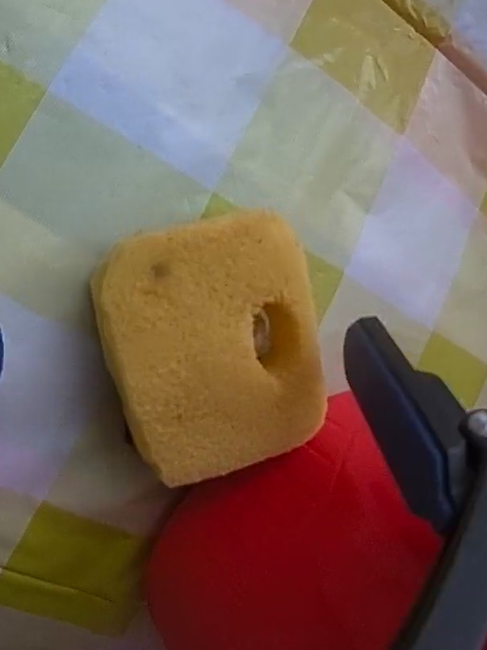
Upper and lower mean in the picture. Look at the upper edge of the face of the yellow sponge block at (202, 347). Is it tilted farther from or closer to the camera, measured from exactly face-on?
closer to the camera
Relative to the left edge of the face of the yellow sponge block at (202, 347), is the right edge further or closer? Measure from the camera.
further
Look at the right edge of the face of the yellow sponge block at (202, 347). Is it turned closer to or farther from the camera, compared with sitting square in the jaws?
farther from the camera
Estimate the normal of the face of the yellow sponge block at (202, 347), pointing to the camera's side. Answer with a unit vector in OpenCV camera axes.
[0.37, 0.21, -0.91]
